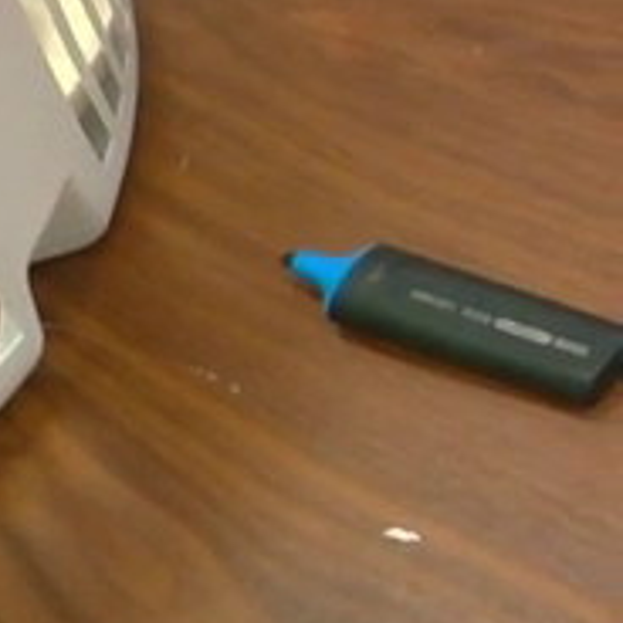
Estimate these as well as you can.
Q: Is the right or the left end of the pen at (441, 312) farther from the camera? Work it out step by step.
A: Ends: left (284, 258); right (616, 373)
Axis, right to left (right, down, forward): (-0.80, -0.36, 0.49)
Result: the left end
